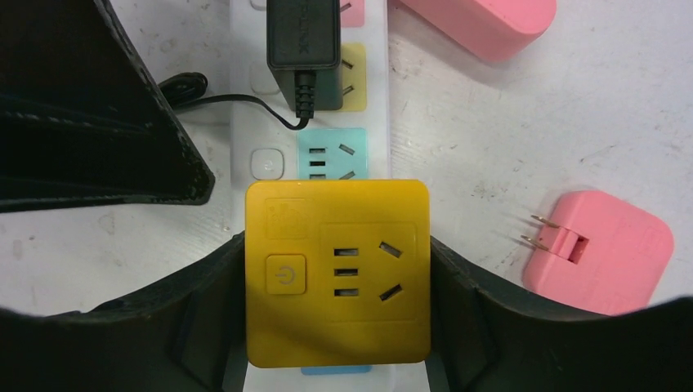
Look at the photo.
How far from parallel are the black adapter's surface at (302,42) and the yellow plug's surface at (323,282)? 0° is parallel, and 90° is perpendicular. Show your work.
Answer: Normal (right, down, forward): (-0.01, -0.10, -0.99)
Other normal: (0.05, -0.06, -1.00)
Result: 4°
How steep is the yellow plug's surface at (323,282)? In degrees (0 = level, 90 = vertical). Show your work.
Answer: Normal (right, down, forward): (0.05, -0.06, -1.00)
Up: (-0.05, -0.02, -1.00)
Result: 6°
